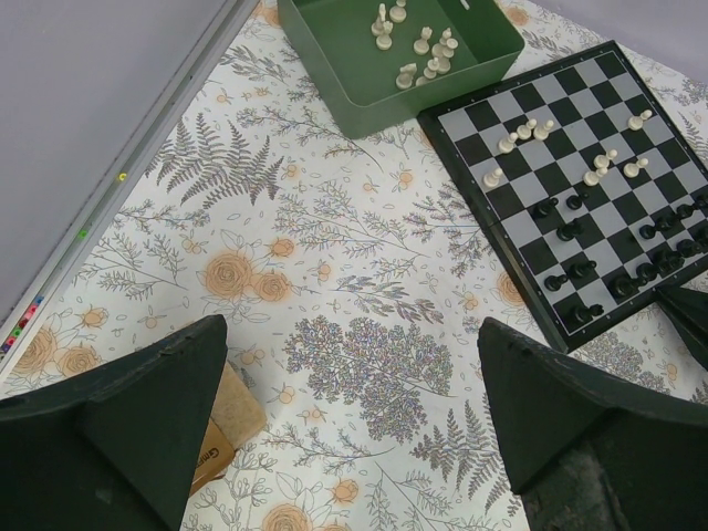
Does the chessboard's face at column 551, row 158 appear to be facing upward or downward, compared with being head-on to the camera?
up

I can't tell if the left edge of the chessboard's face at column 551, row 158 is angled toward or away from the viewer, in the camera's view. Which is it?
toward

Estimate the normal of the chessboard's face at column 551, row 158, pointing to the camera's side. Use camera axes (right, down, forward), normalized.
[0.13, -0.28, -0.95]

